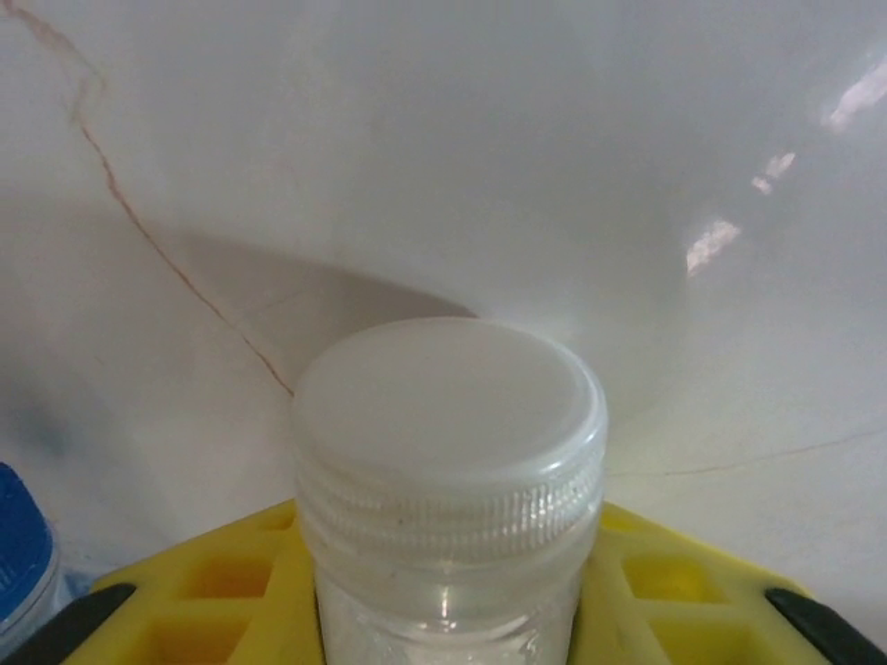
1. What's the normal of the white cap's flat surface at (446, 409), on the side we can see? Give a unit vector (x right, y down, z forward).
x=0.00, y=-0.82, z=-0.57
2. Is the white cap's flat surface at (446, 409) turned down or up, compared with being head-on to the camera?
Up
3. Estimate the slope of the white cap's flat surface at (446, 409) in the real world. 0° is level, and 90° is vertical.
89°
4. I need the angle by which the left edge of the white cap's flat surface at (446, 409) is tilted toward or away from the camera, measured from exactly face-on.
0°
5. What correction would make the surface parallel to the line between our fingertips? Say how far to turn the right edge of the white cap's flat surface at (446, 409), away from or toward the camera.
0°
